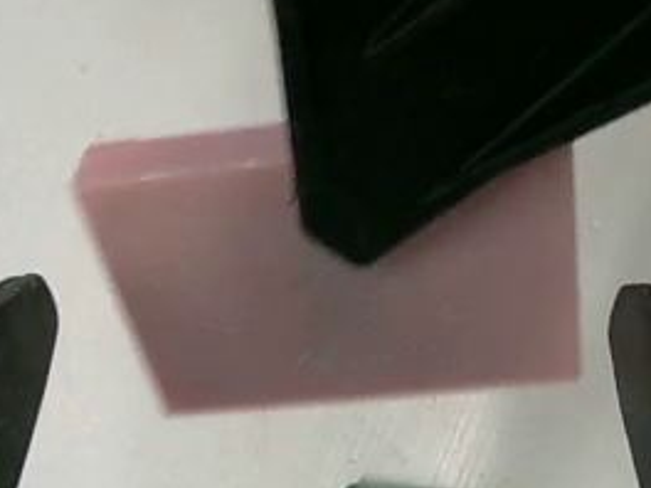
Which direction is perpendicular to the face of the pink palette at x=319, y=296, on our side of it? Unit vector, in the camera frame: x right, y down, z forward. (-0.11, 0.63, -0.77)
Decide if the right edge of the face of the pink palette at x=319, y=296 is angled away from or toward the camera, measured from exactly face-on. toward the camera
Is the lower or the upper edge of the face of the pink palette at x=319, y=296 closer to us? the upper edge
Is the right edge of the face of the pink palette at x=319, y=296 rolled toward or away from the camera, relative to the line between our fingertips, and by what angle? toward the camera by 4 deg
